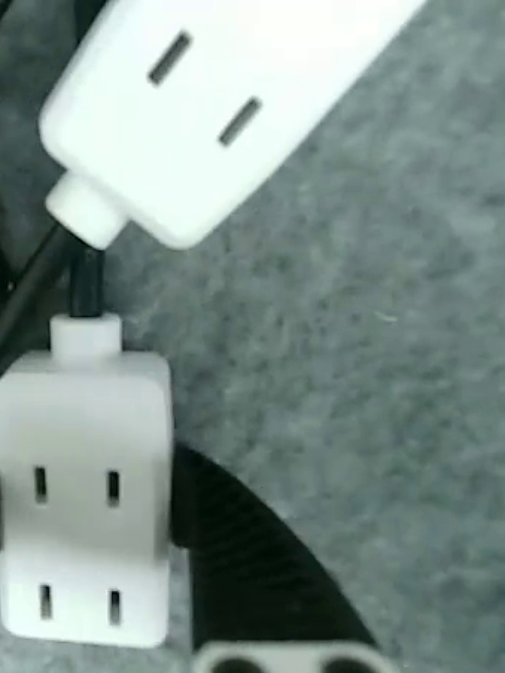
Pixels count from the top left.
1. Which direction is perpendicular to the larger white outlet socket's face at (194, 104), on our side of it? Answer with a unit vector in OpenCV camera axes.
(0.04, 0.35, -0.94)
